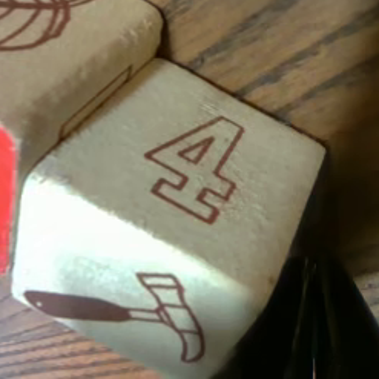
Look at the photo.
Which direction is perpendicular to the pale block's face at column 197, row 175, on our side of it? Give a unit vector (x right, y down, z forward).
x=0.23, y=-0.59, z=-0.77
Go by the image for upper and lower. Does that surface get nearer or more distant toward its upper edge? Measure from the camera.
more distant
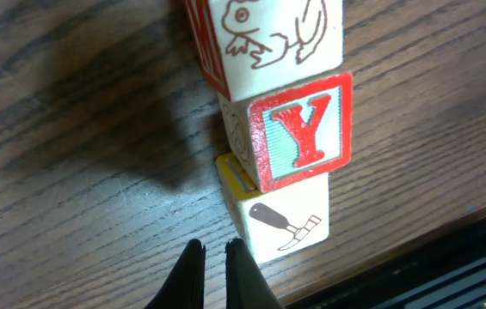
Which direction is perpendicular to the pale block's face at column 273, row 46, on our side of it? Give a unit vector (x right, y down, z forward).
x=0.34, y=0.45, z=-0.82
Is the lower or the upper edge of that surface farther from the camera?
lower
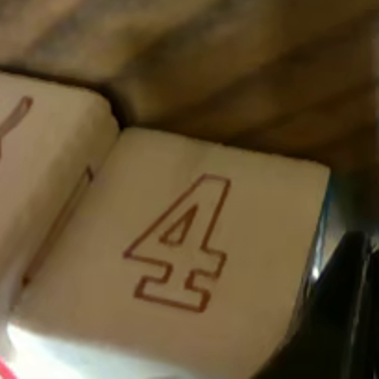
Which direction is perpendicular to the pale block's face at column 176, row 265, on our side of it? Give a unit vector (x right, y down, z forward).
x=-0.18, y=-0.46, z=-0.87
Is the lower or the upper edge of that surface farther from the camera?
upper
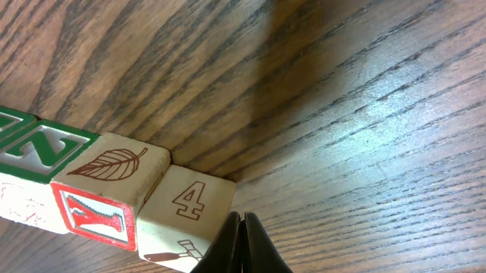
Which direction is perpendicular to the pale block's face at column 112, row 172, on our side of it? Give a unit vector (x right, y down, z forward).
x=0.22, y=-0.76, z=-0.62
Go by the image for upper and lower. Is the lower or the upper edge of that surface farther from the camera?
upper
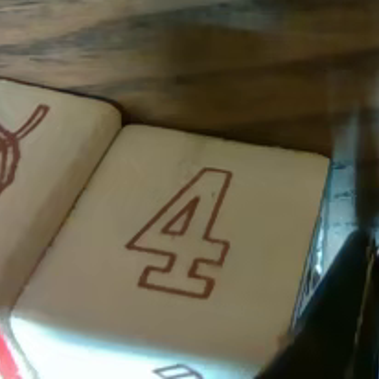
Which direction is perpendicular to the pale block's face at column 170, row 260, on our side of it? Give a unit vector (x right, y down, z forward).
x=-0.13, y=-0.54, z=-0.83
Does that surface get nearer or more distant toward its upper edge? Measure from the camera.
more distant
